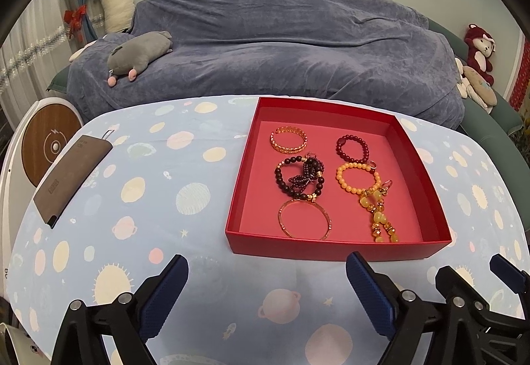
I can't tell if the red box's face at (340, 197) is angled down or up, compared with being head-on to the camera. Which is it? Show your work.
Normal (right, down, forward): (-0.01, -0.64, -0.77)
Result: Up.
